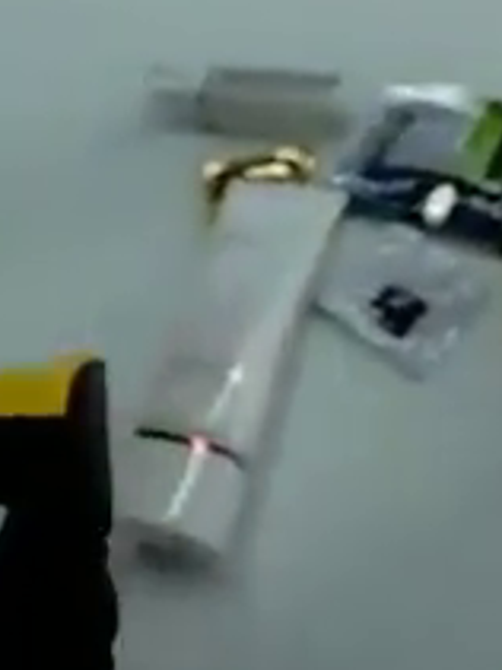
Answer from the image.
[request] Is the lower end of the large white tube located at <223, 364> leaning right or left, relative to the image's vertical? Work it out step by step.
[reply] Ends: lower <162, 555>; upper <293, 173>
Result: Left
